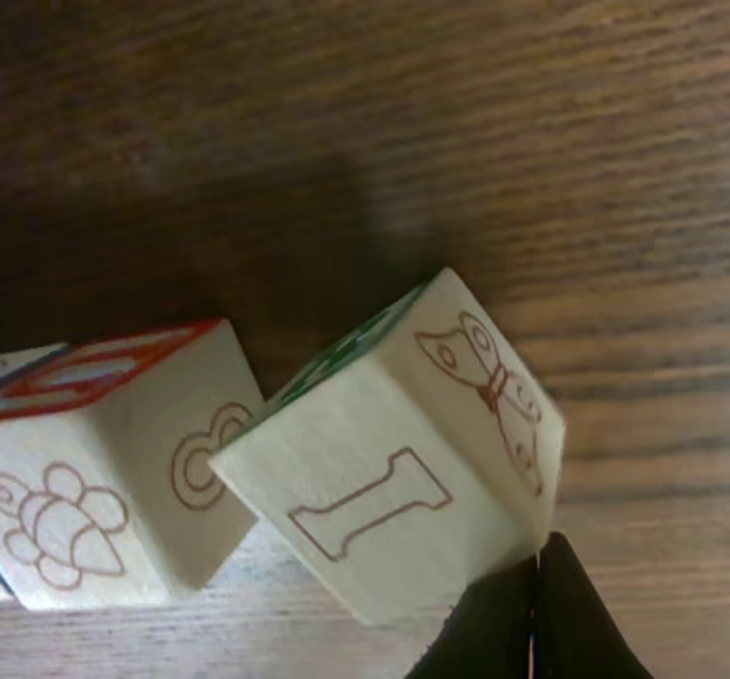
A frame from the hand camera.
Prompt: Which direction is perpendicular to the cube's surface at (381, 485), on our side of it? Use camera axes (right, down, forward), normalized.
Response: x=-0.35, y=0.34, z=-0.87

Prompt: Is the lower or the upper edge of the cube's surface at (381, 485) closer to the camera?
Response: upper

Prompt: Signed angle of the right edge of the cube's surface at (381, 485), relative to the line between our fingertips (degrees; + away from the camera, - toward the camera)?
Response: -6

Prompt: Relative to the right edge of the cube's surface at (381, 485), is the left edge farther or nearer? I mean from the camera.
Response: farther

